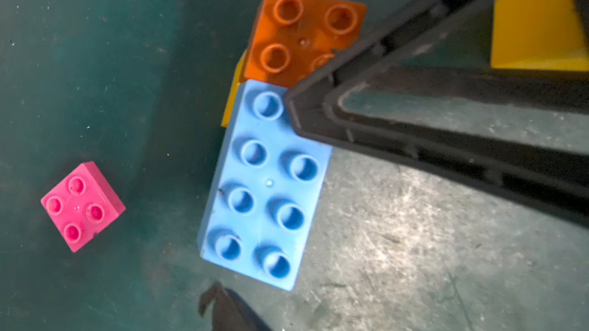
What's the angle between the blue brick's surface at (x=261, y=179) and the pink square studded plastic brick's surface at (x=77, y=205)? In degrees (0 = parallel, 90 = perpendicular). 4 degrees
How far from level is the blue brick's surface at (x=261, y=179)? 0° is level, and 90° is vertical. 4 degrees
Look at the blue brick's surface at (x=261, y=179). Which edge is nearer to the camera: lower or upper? the upper edge
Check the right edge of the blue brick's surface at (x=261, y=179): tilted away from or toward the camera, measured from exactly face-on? away
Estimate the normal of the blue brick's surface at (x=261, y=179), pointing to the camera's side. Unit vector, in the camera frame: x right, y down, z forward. (0.25, 0.12, -0.96)
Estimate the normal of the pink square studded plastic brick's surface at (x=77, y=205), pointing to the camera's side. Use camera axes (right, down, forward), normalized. (0.27, 0.05, -0.96)
